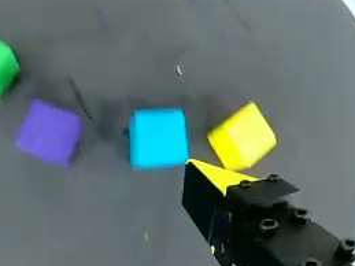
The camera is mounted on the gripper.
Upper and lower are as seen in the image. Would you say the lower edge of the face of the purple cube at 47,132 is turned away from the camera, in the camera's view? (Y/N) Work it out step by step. Normal (right, down, forward): x=0.28, y=-0.21, z=-0.94
Result: N
